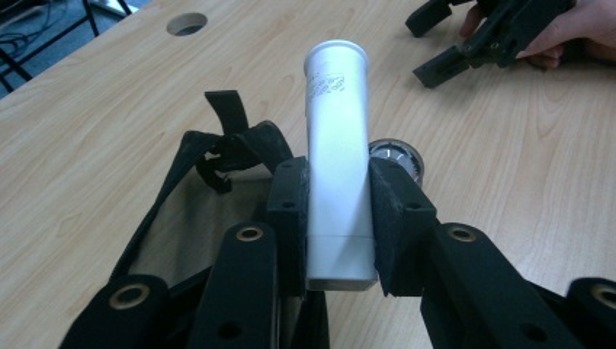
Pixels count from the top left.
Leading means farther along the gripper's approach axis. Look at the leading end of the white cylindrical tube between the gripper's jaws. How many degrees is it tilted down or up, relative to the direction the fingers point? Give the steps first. Ends: upper <334, 40>; lower <343, 290>
Axis, lower to upper (right, down, forward): (0.01, -0.90, 0.43)
Fingers: (0.00, -0.30, 0.95)
Result: up by 47°
